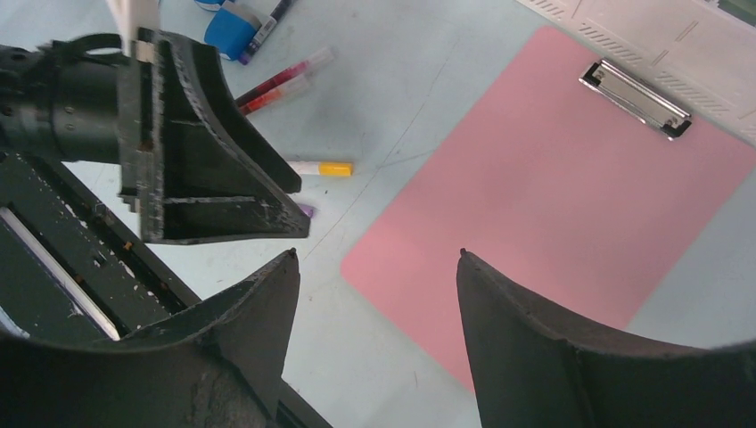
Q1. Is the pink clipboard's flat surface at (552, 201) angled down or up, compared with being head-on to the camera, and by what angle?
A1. up by 12°

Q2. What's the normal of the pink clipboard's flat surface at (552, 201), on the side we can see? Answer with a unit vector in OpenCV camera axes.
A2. [-0.14, -0.17, -0.98]

